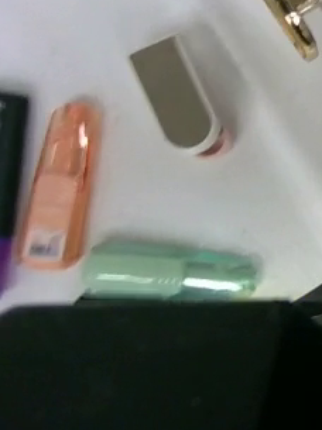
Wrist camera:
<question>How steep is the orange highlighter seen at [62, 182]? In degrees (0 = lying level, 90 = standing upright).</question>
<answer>3°</answer>
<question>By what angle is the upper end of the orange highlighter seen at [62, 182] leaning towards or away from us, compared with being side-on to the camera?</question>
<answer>Towards us by 1°</answer>
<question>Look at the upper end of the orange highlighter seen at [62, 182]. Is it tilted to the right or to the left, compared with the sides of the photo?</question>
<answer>To the right</answer>
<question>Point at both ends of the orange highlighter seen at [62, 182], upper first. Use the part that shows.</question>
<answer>[77, 101] and [47, 268]</answer>
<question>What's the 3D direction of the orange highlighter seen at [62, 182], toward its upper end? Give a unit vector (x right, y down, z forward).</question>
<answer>x=0.11, y=-0.99, z=-0.06</answer>
